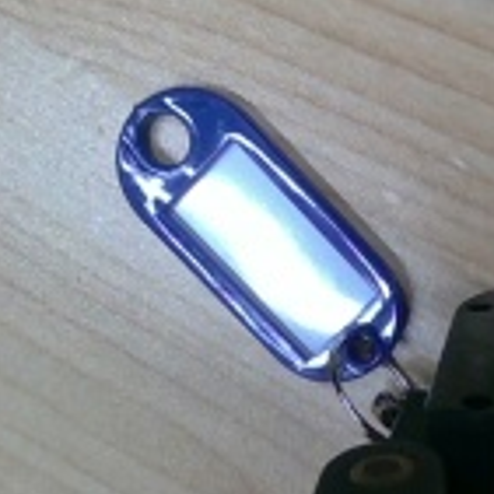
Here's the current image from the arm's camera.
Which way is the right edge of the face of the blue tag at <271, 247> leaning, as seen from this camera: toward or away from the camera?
Toward.

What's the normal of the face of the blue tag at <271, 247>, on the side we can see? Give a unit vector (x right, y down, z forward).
[-0.39, 0.14, -0.91]

